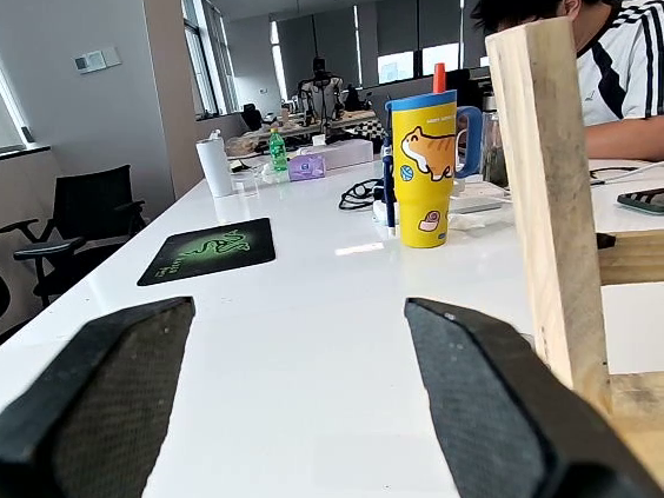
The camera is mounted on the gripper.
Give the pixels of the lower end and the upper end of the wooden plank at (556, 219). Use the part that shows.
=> (586, 409) and (522, 22)
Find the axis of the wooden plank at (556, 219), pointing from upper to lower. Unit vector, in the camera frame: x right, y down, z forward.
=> (0.34, 0.91, 0.25)
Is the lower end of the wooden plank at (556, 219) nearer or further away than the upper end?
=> Further away.
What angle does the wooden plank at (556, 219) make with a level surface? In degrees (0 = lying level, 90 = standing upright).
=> 75 deg.
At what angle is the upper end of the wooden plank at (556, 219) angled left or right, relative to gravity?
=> Left by 14 deg.
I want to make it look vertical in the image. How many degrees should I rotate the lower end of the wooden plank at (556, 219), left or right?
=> Turn it left by 9 deg.
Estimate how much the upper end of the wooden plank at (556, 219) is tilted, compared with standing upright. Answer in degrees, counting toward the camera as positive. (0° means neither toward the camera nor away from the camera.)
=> 1
